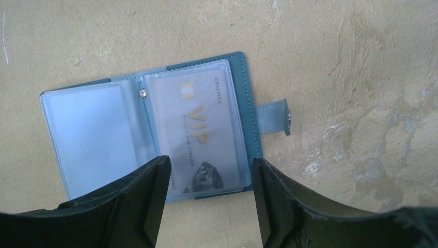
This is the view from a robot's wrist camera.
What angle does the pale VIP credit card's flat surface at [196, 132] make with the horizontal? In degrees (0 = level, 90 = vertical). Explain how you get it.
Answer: Normal (right, down, forward): [0.01, 0.13, -0.99]
Up: [-0.04, 0.13, -0.99]
Result: 3°
